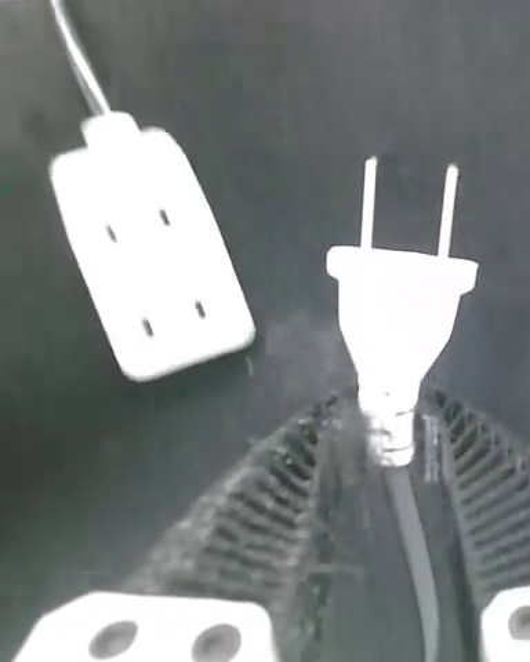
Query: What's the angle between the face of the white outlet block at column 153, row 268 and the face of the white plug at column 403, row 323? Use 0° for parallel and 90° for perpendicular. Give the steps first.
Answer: Normal (right, down, forward): [0.01, 0.03, -1.00]
Other normal: [-0.28, 0.45, -0.84]
Result: 31°
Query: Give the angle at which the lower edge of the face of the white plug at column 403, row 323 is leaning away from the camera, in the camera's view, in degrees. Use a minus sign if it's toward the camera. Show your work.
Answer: Normal (right, down, forward): [-0.28, 0.45, -0.84]
Result: 27
